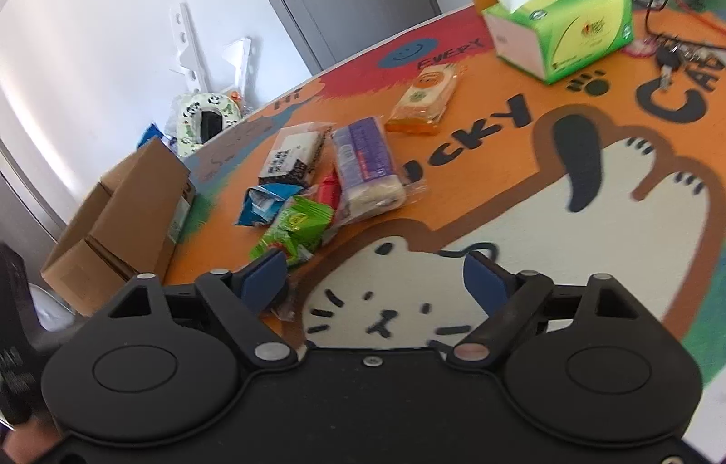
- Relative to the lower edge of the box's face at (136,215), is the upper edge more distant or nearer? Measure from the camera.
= more distant
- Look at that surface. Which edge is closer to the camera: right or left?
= the left edge
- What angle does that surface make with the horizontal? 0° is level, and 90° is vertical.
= 85°
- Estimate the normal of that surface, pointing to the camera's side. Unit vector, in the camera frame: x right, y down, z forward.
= x=0.85, y=-0.45, z=-0.27
